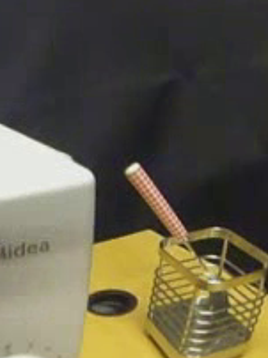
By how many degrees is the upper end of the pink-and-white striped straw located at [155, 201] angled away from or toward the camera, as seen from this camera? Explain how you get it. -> Ends: upper [128, 165]; lower [182, 237]
Axis, lower to upper (right, down, forward): [-0.52, -0.70, -0.49]
Result: 33 degrees toward.
